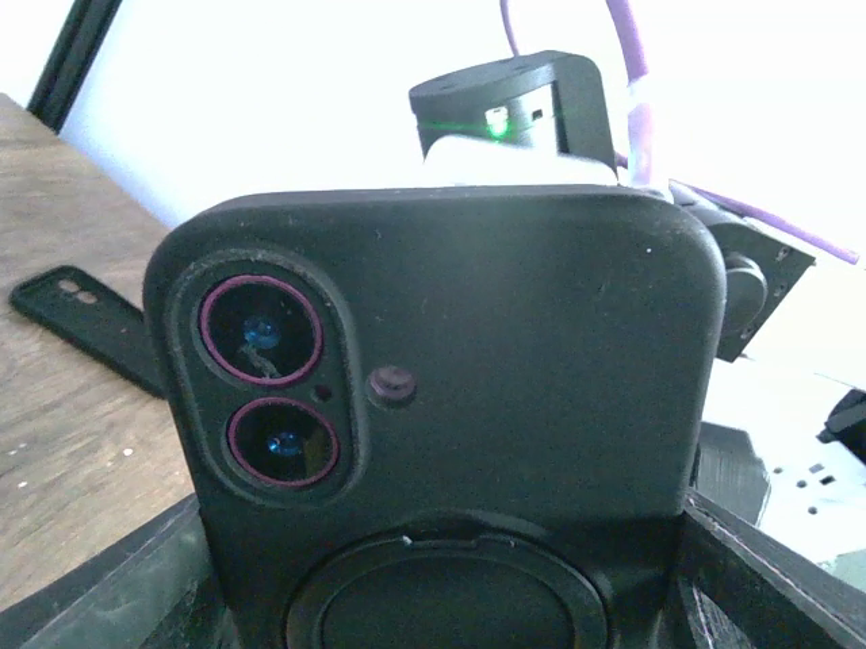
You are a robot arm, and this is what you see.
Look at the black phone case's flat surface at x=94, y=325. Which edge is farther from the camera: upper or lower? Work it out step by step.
Normal (right, down, forward): x=0.62, y=-0.71, z=-0.33
Result: Upper
